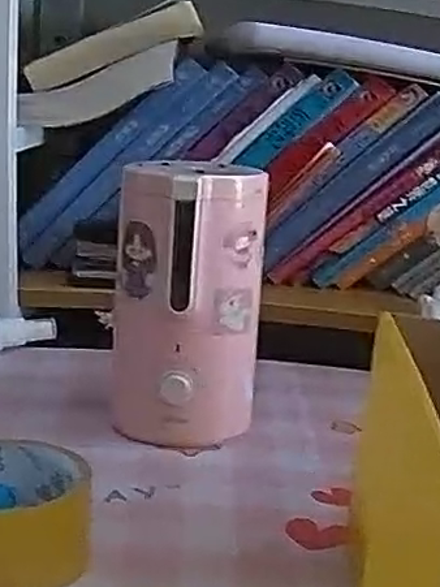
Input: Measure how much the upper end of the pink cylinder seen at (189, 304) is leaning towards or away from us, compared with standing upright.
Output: 0°
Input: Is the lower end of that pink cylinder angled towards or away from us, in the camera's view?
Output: Away
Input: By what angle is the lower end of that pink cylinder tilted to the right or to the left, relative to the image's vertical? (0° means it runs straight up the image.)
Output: 2° left
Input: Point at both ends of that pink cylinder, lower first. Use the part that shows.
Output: (185, 447) and (194, 162)
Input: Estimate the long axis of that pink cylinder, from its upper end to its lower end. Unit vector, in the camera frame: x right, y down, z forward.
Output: (-0.04, 0.97, 0.23)
